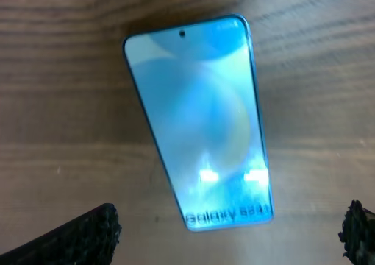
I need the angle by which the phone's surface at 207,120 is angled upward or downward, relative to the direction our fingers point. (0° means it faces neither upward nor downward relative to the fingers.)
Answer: 0°
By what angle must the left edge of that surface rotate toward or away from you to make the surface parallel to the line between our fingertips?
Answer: 0°
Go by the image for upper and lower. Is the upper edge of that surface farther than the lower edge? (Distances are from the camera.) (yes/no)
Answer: no
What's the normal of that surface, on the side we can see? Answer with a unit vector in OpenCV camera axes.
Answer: x=-0.17, y=0.44, z=-0.88
